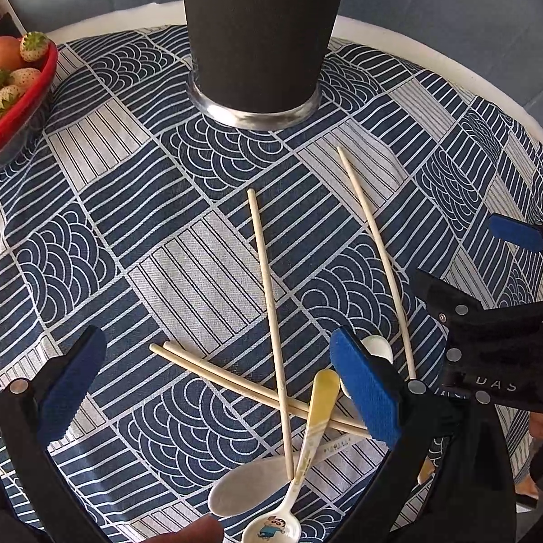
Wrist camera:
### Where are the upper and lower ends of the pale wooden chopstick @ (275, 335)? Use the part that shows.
(250, 188) and (289, 479)

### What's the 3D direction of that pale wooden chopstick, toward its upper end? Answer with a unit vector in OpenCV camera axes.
x=-0.17, y=-0.96, z=0.20

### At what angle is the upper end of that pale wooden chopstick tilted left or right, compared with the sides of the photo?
Left by 8 degrees.

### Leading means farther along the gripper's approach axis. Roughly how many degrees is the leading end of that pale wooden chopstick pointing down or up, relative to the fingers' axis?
Up by 57 degrees.

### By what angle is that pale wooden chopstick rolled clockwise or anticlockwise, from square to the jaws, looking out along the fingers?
Anticlockwise by 8 degrees.

